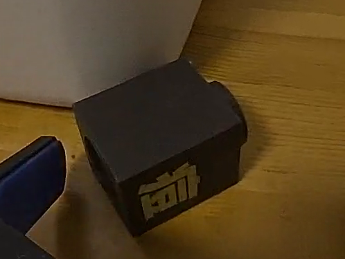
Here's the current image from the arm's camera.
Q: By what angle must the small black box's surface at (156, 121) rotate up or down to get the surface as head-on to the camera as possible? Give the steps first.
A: Normal (right, down, forward): x=-0.03, y=-0.61, z=-0.79
Result: turn it 39° down
